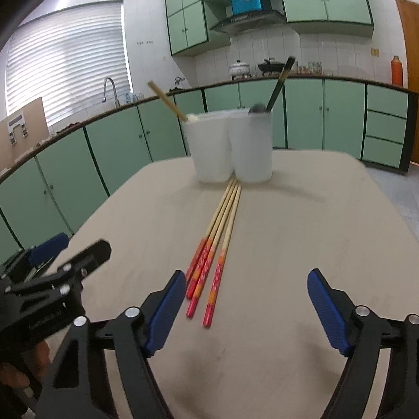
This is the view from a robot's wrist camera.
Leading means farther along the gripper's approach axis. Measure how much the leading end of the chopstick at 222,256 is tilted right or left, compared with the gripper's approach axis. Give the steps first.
Ends: upper 240,185; lower 206,327
Axis, lower to upper (right, down, forward): (0.24, -0.56, 0.79)
Fingers: (0.18, -0.21, 0.96)
Result: 6 deg right
